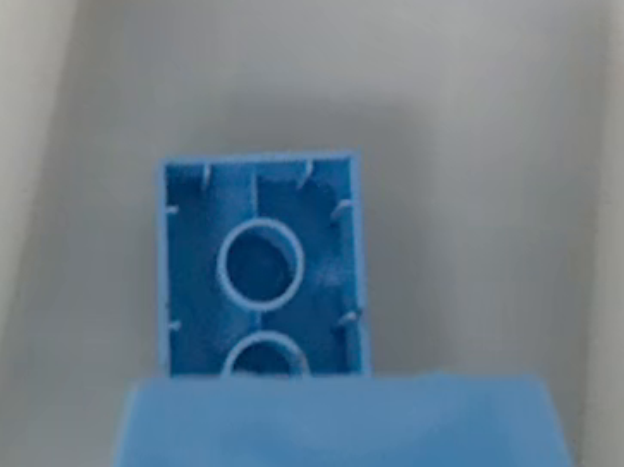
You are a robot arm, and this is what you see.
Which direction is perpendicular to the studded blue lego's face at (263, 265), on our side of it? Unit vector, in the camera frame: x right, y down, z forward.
x=0.06, y=-0.18, z=-0.98
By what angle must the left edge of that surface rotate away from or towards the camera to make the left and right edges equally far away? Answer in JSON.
{"turn": "away", "degrees": 1}
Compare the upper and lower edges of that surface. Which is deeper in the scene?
upper
